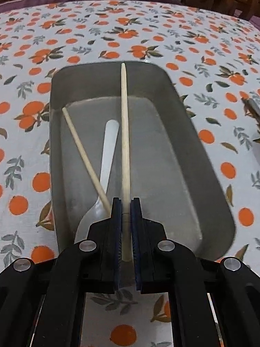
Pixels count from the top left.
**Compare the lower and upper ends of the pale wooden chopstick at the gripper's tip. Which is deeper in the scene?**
upper

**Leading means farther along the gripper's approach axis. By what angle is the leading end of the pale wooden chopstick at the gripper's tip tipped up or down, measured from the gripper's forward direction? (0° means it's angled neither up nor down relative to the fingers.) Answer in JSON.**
{"direction": "up", "degrees": 39}

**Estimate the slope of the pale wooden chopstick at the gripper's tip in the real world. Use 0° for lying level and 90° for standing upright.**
3°

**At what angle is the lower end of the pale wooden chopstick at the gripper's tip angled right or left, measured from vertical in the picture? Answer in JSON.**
{"direction": "right", "degrees": 1}

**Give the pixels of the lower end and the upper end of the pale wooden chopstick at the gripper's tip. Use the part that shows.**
column 127, row 261 and column 124, row 62

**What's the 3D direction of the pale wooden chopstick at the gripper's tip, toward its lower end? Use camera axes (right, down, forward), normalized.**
x=0.02, y=0.86, z=-0.50

